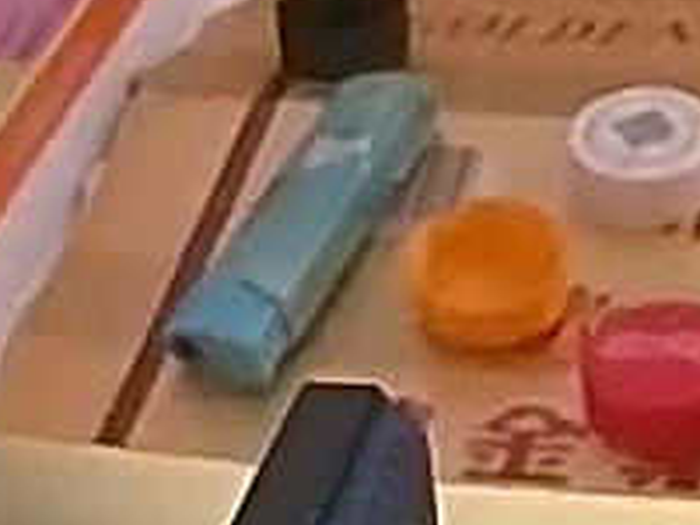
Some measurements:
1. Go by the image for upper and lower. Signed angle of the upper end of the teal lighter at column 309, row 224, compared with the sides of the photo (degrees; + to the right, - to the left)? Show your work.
Ends: upper column 414, row 73; lower column 204, row 376
Result: 35
